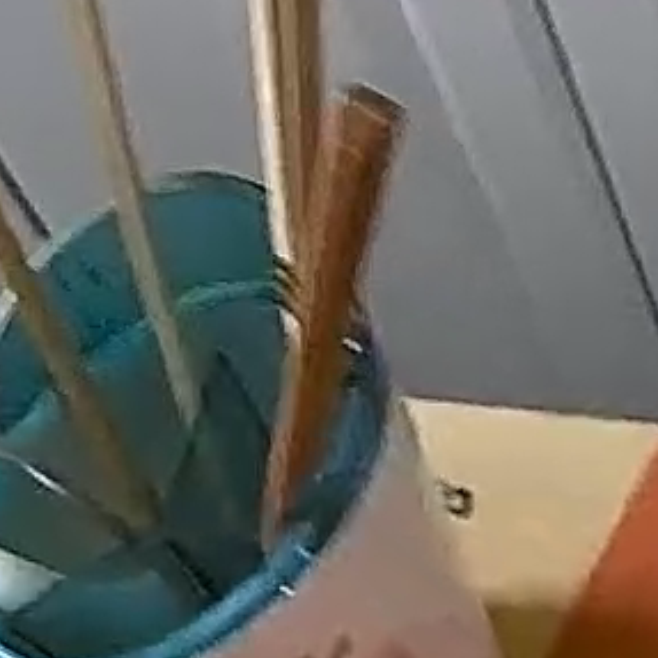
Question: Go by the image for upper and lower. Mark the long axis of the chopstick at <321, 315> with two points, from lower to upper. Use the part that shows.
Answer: <281, 544> and <368, 88>

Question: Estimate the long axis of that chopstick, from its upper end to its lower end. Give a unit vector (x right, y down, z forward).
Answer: (-0.13, 0.68, 0.72)

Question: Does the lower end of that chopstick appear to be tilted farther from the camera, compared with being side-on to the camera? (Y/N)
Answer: Y

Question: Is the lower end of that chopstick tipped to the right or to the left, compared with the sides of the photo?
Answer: left

